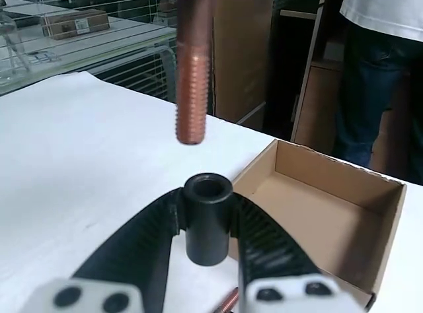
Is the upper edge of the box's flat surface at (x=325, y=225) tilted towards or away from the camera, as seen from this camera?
Away.
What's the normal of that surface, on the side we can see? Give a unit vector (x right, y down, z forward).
[0.02, -0.81, -0.59]
